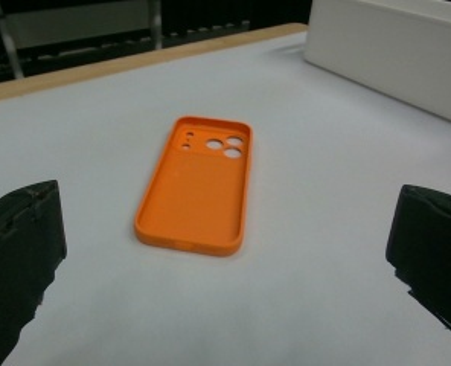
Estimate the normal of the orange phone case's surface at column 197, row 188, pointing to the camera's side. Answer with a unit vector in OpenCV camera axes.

x=0.11, y=-0.74, z=-0.66

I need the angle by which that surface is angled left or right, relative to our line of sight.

Right by 5°

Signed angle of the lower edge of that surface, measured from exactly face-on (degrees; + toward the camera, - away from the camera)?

47

